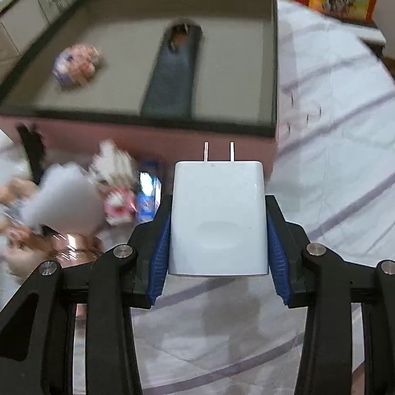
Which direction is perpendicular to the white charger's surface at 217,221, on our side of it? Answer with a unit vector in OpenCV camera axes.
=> x=-0.10, y=-0.31, z=-0.95
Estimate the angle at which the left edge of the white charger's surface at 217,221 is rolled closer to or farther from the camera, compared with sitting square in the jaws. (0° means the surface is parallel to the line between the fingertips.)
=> 2 deg farther
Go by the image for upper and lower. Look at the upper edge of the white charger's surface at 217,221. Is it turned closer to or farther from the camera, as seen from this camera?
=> farther
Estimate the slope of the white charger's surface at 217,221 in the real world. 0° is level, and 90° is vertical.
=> 4 deg
